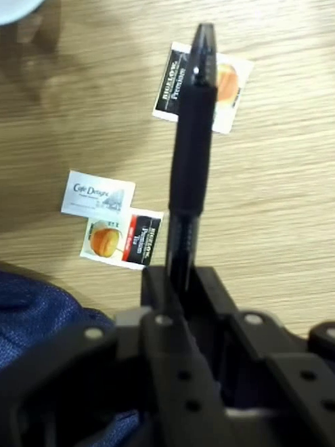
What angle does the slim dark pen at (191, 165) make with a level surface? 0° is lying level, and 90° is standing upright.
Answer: 0 degrees
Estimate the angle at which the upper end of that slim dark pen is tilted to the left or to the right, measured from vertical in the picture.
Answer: To the right by 6 degrees
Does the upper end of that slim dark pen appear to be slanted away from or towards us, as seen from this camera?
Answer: Towards us
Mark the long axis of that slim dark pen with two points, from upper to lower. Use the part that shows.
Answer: (205, 23) and (178, 295)
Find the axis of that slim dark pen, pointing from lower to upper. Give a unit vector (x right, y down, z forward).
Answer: x=0.07, y=-0.93, z=-0.35
